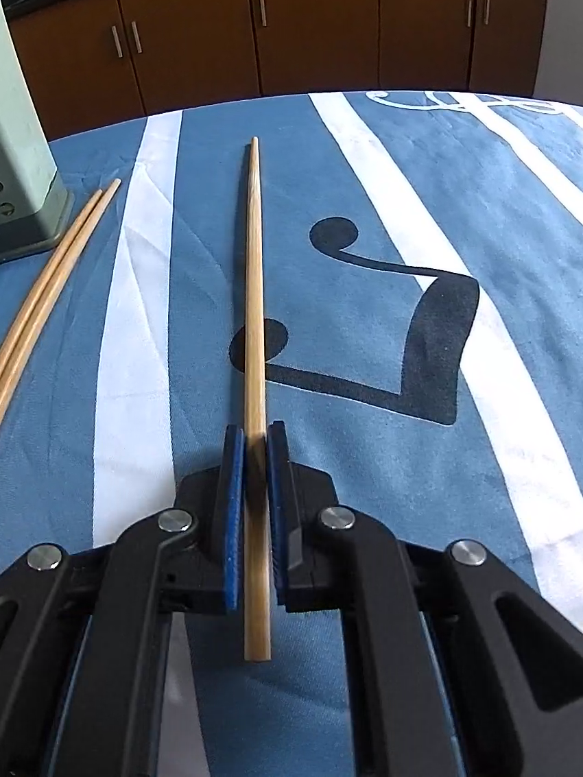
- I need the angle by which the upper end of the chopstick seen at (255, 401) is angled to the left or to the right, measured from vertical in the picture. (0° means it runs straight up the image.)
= 0 degrees
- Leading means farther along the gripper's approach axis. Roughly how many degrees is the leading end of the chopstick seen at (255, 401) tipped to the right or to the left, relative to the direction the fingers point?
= 1 degree to the left
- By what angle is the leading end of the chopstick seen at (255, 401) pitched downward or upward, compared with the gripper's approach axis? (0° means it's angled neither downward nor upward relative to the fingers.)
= 37 degrees upward
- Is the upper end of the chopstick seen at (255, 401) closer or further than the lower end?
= Further
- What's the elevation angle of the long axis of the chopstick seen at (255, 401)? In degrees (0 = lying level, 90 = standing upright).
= 0 degrees
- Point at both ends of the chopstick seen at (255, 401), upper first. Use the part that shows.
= (253, 137) and (257, 661)
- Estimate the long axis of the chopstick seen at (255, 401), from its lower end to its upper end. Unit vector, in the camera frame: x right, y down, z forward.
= x=-0.05, y=-0.86, z=0.51
